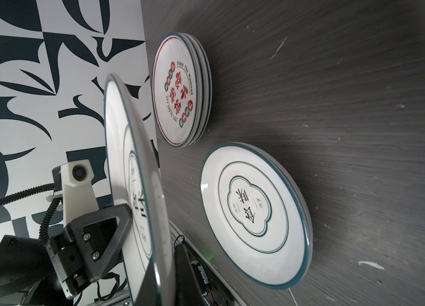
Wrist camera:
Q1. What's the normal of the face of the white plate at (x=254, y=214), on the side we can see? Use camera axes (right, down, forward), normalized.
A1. [-0.76, 0.16, -0.63]

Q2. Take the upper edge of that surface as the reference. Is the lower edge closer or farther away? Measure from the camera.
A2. farther away

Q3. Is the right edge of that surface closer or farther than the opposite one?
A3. closer

